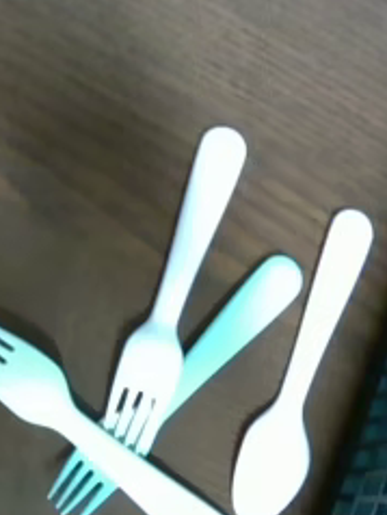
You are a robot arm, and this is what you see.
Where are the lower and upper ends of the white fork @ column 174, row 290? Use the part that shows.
column 123, row 444 and column 228, row 128
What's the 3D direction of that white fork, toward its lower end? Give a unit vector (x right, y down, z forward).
(-0.27, 0.84, -0.48)
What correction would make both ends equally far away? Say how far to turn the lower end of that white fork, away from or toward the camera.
Turn it away from the camera by 27°
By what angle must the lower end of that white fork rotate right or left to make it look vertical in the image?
Turn it right by 18°
